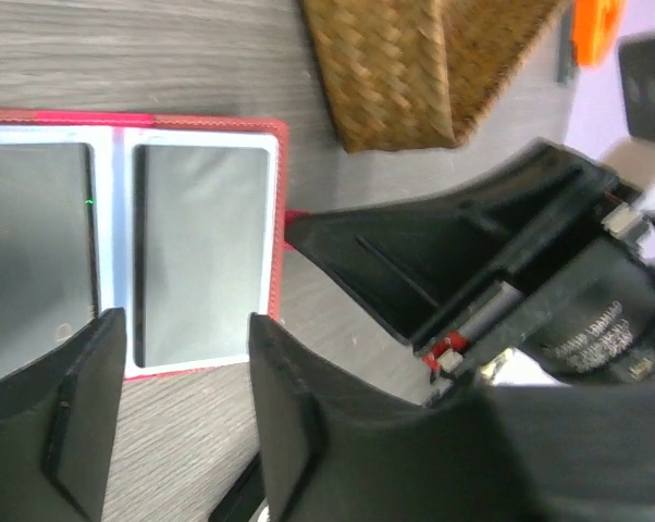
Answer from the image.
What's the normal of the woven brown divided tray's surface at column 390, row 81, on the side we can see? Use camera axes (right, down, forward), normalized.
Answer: x=-0.37, y=0.73, z=-0.58
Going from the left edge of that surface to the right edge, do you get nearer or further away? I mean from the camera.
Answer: Nearer.
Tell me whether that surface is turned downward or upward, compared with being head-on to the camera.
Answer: Downward.
